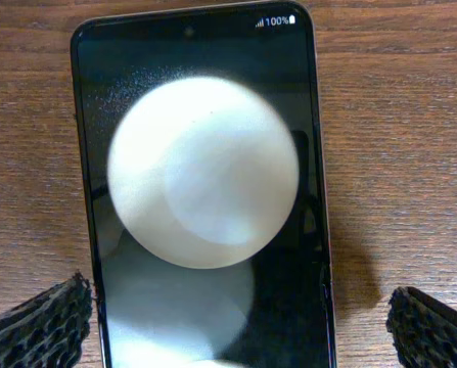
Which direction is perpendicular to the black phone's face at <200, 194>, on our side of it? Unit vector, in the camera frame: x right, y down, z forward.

[-0.08, 0.03, -1.00]

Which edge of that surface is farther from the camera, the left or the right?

Left.

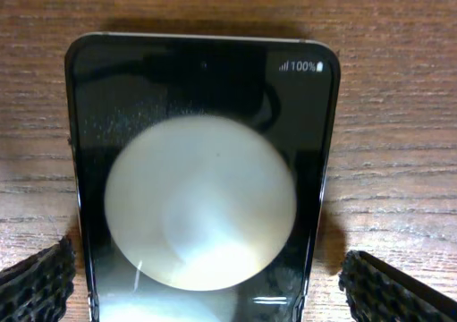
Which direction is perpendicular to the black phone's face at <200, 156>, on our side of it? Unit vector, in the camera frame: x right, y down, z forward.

[0.08, 0.26, -0.96]

